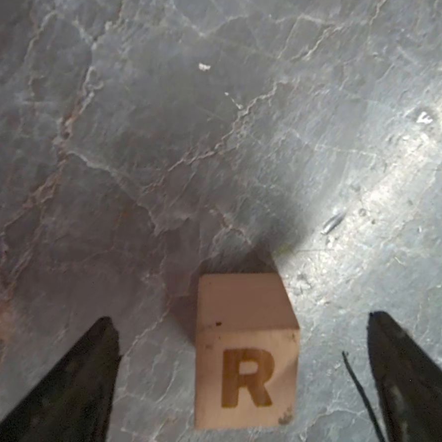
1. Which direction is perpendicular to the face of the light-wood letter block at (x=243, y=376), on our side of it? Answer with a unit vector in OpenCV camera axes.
x=0.03, y=0.37, z=-0.93
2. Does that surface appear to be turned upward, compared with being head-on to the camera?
no
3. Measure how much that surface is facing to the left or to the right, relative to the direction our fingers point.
6° right
